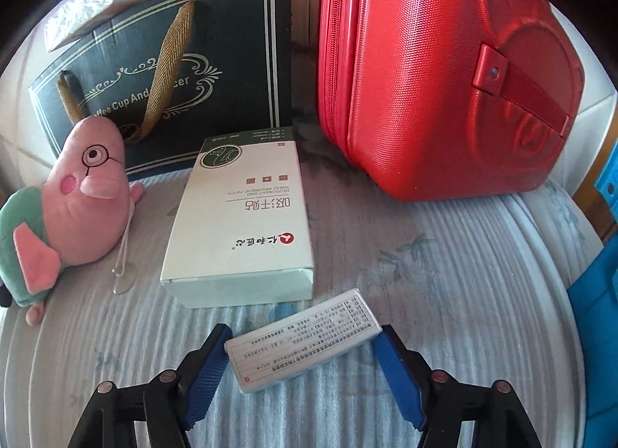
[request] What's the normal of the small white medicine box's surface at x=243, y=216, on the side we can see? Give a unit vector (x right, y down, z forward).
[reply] (0.01, -0.65, -0.76)
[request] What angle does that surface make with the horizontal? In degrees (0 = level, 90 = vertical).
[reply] 2 degrees
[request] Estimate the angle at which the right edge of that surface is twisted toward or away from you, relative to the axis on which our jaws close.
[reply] 0 degrees
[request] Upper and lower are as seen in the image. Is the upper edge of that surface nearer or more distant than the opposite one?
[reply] more distant
